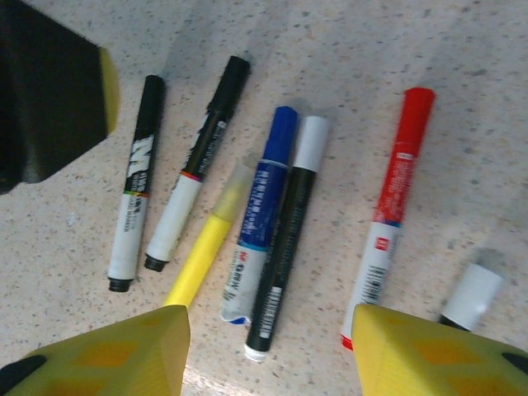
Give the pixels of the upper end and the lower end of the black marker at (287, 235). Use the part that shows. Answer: (319, 117) and (253, 360)
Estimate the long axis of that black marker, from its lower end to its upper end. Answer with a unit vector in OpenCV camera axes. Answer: [0.26, -0.96, 0.04]
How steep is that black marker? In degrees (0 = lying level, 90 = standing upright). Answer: 1°
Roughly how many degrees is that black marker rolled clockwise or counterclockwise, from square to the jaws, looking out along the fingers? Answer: CW by 18°
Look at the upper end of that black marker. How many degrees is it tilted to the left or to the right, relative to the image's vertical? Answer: right by 15°
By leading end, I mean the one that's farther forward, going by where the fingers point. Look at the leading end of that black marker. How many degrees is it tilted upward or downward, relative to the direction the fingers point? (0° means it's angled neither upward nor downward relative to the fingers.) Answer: up by 62°
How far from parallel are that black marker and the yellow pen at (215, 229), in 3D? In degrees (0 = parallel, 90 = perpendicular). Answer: 12°
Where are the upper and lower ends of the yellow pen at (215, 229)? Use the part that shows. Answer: (253, 153) and (174, 310)
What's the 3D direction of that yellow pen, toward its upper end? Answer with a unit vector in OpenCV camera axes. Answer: [0.45, -0.89, -0.02]
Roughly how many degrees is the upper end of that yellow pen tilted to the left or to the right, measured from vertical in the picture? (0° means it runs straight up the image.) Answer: right by 27°
